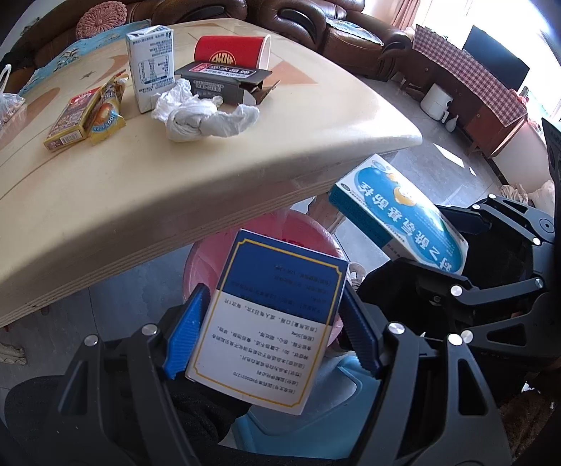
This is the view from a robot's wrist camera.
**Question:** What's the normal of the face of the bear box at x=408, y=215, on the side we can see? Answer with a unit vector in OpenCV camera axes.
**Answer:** (0.08, -0.48, -0.87)

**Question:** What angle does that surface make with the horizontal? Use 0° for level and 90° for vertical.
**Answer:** 6 deg

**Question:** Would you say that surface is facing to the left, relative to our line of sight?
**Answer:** Nope

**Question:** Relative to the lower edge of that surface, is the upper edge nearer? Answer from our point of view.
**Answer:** Nope

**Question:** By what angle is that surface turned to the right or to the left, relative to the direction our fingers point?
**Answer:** 4 deg to the right

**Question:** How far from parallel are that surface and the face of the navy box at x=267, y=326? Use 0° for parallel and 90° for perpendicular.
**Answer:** 9 deg

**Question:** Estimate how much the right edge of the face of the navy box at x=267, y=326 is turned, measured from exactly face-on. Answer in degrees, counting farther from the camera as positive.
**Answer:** -3

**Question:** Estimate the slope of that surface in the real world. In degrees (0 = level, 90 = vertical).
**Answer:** 12 deg

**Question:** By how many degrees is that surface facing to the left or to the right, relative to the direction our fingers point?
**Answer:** 3 deg to the left

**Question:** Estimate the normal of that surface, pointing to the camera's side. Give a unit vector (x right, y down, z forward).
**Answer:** (0.00, -0.37, -0.93)

